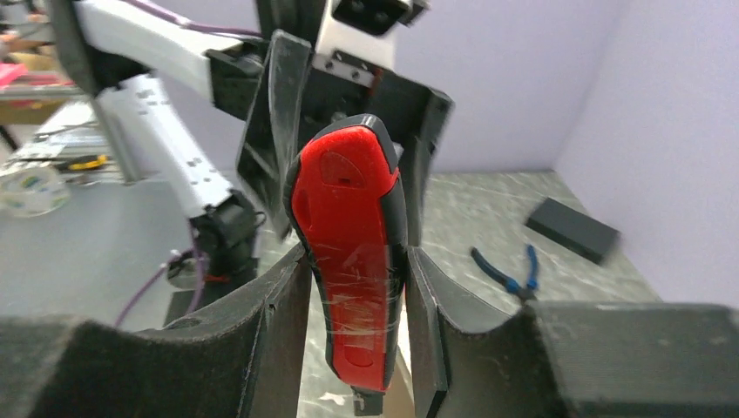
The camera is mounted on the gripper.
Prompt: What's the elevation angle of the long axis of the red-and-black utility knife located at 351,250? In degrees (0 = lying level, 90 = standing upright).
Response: 78 degrees

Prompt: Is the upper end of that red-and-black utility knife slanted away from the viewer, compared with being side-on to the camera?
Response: No

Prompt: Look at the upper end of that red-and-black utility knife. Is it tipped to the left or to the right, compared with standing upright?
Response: Left

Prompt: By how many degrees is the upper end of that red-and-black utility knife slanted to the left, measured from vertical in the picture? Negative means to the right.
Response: 7

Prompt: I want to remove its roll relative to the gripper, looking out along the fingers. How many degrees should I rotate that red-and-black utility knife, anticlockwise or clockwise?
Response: Turn it clockwise by 4 degrees

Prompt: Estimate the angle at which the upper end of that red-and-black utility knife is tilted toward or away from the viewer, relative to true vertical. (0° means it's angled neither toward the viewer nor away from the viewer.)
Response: Away by 9 degrees

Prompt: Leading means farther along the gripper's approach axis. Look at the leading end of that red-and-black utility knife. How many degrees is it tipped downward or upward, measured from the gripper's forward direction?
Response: Up by 71 degrees

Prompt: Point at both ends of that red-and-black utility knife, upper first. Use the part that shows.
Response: 334,117 and 370,393

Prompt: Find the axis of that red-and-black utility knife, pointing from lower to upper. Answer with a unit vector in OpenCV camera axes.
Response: (-0.08, -0.85, -0.52)

